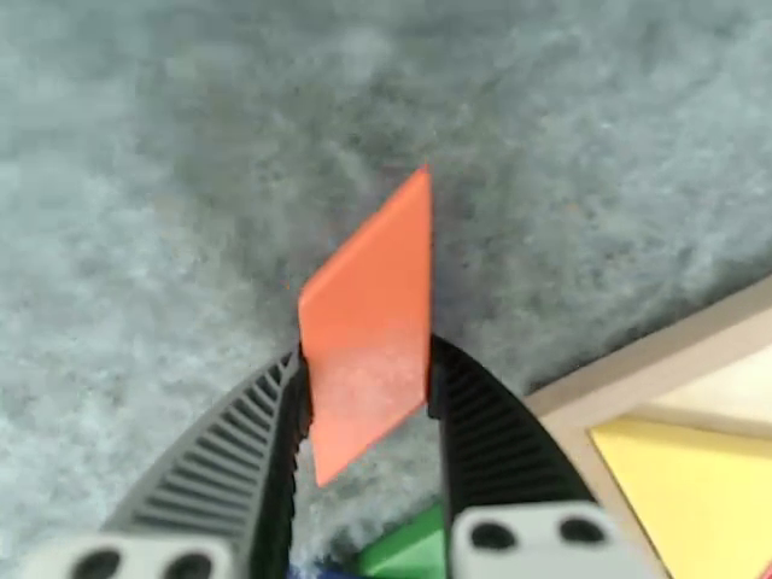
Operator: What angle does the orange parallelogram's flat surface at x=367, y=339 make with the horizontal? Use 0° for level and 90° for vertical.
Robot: 4 degrees
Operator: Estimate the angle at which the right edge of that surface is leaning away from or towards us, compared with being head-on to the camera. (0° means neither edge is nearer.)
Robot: towards by 5 degrees
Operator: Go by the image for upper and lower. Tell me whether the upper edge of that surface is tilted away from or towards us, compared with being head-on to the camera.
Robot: towards
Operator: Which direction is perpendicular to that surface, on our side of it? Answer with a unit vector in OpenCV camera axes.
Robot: x=-0.04, y=0.44, z=-0.90
